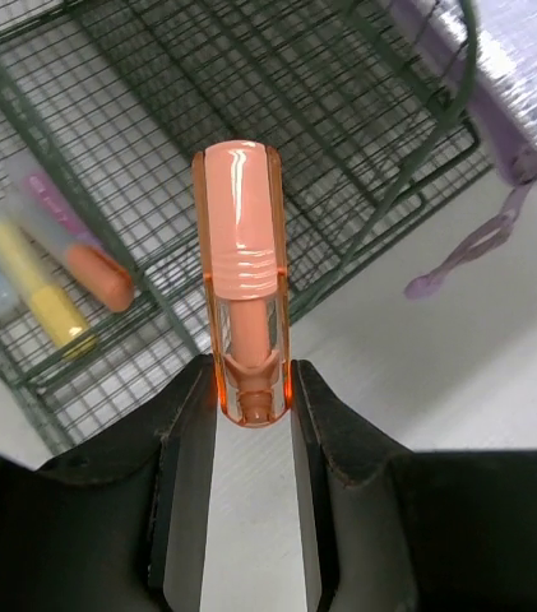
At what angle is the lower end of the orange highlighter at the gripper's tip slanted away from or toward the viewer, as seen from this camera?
6 deg toward
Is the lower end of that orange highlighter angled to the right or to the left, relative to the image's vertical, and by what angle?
5 deg right
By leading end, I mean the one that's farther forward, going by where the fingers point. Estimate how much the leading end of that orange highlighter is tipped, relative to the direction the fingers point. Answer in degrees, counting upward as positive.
37
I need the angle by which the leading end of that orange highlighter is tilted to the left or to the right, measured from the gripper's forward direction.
6 deg left
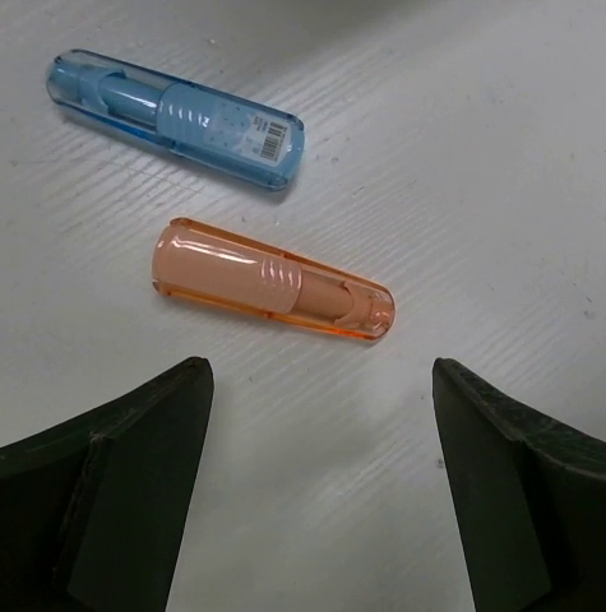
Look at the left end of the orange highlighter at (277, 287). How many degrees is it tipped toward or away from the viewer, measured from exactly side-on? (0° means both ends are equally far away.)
6 deg toward
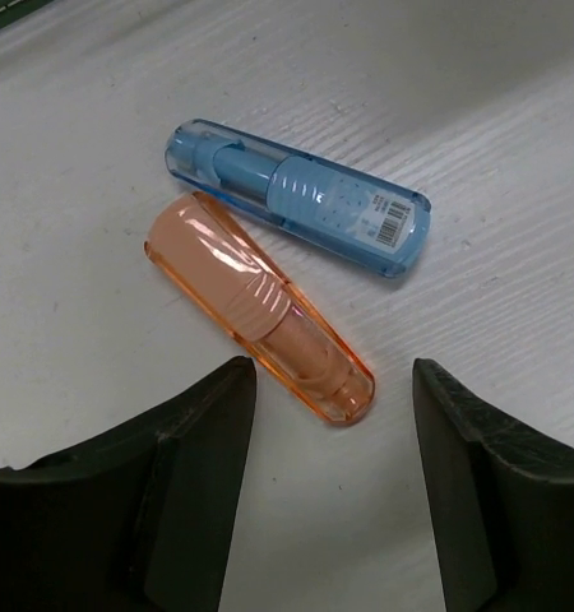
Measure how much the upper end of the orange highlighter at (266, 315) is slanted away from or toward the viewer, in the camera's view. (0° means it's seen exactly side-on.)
7 deg away
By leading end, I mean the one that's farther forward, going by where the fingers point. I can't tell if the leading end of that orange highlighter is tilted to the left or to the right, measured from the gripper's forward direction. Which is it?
left
